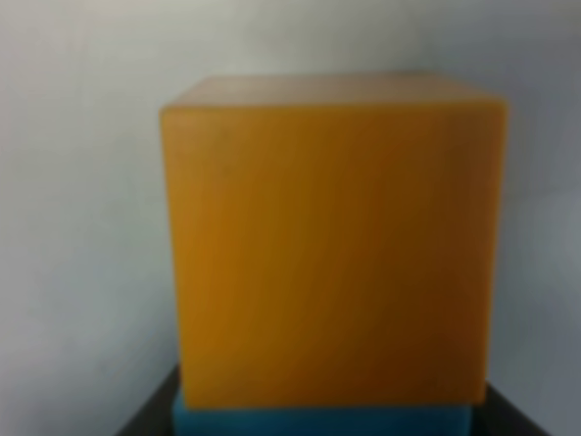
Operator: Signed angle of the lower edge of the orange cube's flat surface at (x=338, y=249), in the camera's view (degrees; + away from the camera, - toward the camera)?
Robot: 23
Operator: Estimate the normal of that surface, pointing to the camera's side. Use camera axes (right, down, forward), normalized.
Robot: [0.02, 0.35, -0.94]
